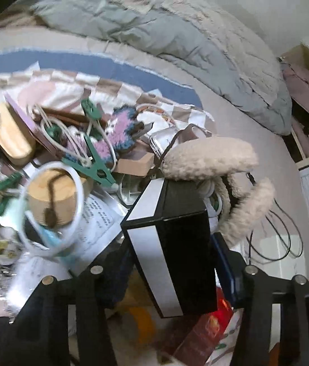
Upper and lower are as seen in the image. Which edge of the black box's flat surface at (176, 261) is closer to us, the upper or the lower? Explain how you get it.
Normal (right, down, forward): [-0.08, 0.23, -0.97]
Result: The upper edge
